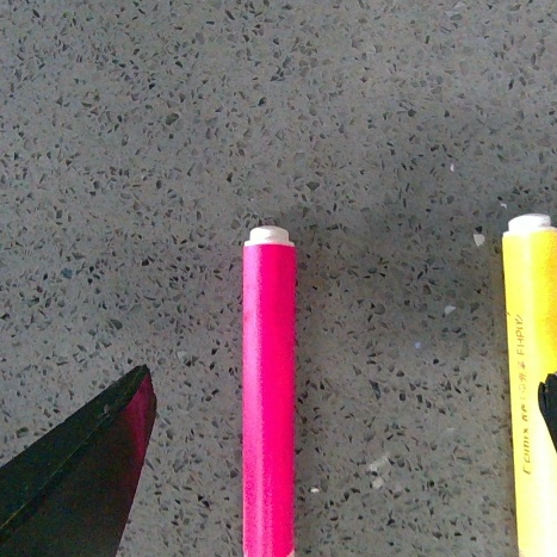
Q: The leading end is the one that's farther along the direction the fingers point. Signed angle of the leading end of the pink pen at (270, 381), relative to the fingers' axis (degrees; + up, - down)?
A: 59
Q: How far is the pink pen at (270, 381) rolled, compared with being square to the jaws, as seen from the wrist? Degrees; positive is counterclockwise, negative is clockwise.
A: 1
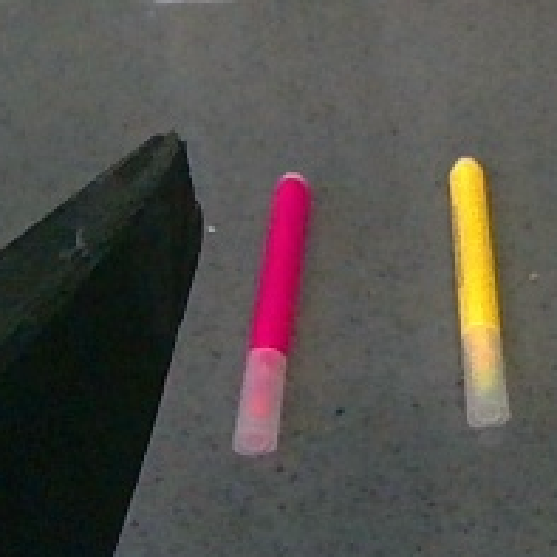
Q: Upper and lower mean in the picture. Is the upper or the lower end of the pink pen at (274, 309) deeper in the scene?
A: the upper end
